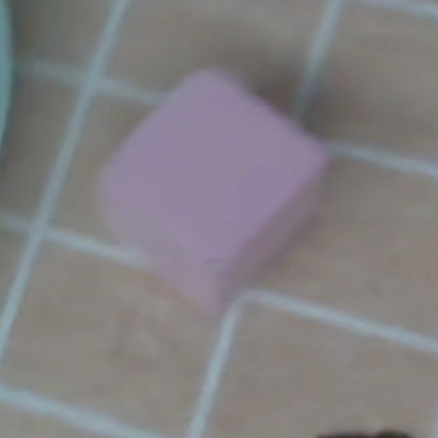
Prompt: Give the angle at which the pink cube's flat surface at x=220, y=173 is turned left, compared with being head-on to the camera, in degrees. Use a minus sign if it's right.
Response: -1

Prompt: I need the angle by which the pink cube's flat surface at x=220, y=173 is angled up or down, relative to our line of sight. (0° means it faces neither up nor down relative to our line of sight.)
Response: Up by 20 degrees

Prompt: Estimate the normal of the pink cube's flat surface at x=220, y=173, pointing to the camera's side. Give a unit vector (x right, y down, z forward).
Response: [0.01, -0.32, -0.95]

